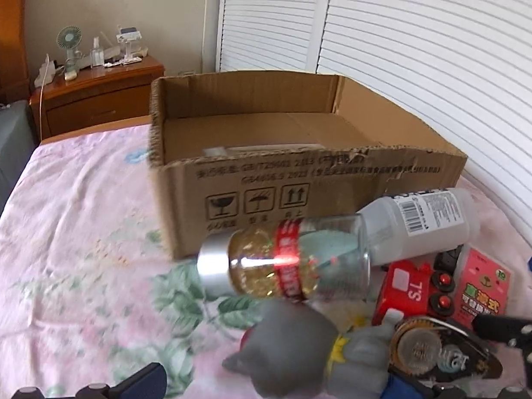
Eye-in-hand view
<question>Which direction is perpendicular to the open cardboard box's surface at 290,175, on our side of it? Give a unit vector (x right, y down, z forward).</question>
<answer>(0.31, 0.56, -0.76)</answer>
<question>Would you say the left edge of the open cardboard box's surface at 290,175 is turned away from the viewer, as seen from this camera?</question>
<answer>No</answer>
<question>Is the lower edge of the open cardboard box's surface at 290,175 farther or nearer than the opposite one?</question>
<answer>Farther</answer>
